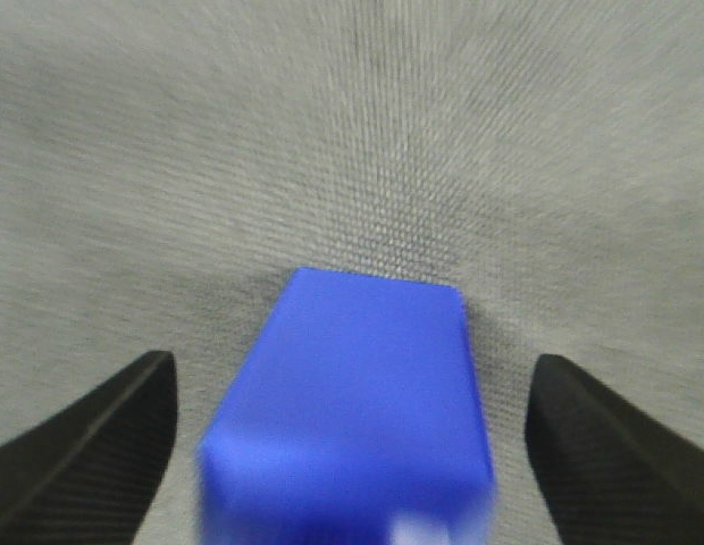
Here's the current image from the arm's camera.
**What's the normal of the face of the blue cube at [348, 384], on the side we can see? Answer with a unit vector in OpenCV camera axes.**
x=0.08, y=-0.91, z=-0.40

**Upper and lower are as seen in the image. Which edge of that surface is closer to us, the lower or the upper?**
Lower.

